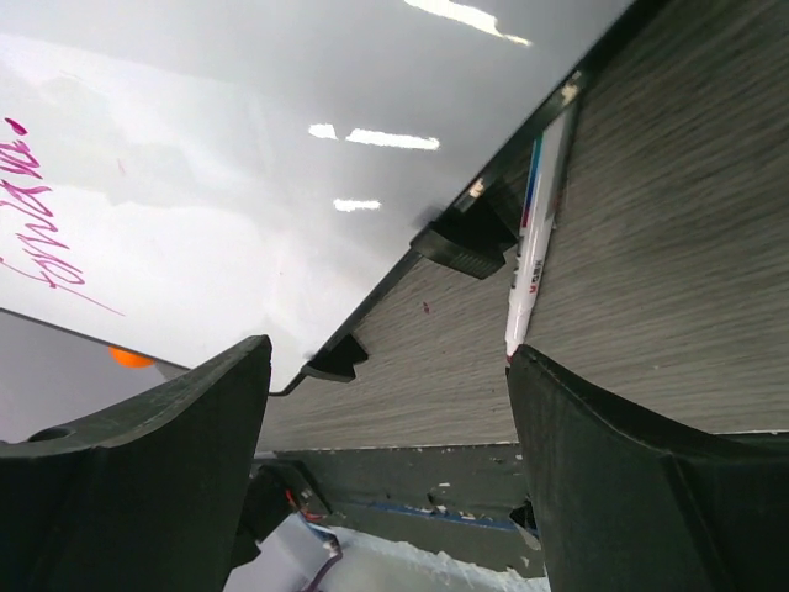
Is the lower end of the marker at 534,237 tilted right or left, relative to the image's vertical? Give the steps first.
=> Ends: lower 510,362; upper 559,102
Result: Left
